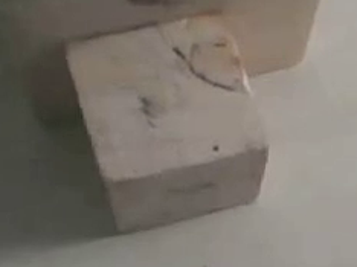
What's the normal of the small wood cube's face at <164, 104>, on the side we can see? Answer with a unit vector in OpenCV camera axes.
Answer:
[-0.01, -0.41, -0.91]
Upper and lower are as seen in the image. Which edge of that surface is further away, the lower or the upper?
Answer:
Upper
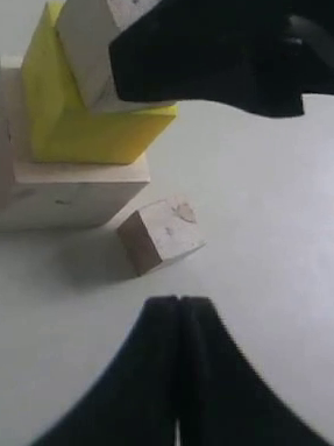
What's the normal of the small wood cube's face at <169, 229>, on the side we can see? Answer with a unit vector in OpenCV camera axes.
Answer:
[0.42, -0.34, -0.84]
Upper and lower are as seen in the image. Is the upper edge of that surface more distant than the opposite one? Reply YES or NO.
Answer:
YES
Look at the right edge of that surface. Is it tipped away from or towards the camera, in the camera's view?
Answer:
Away
